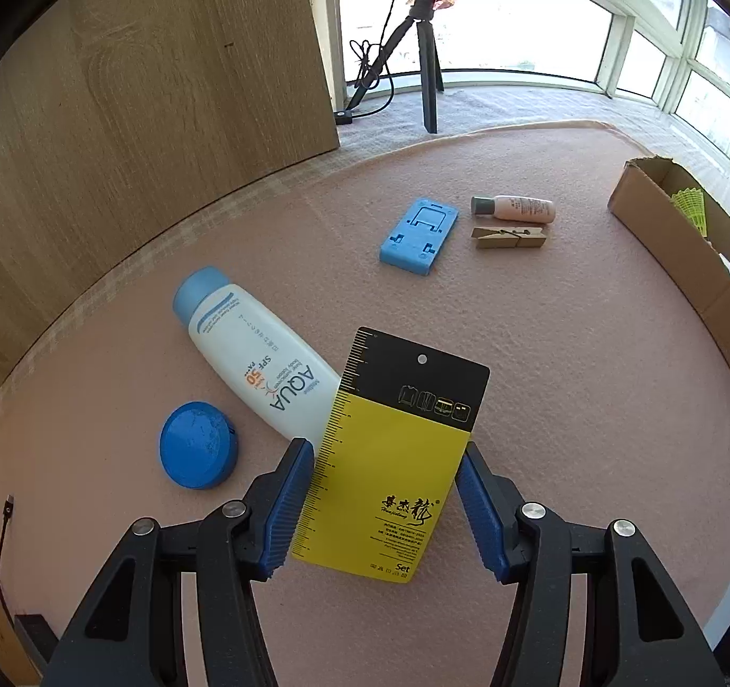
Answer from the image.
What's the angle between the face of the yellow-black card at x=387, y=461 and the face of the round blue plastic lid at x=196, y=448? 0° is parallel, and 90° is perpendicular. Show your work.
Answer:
Normal (right, down, forward): x=-0.13, y=-0.10, z=-0.99
Other normal: x=-0.06, y=-0.44, z=-0.90
Result: 20 degrees
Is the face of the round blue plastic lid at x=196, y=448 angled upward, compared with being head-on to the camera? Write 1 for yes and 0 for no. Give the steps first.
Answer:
Normal (right, down, forward): x=-0.06, y=-0.44, z=-0.90
Result: 1
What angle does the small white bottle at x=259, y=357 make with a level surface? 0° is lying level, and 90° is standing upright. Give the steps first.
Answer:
Ends: upper x=191, y=275; lower x=333, y=436
Axis, lower to upper (right, down, forward): x=-0.71, y=-0.63, z=0.31
Up: x=-0.07, y=-0.47, z=-0.88
Result: 5 degrees
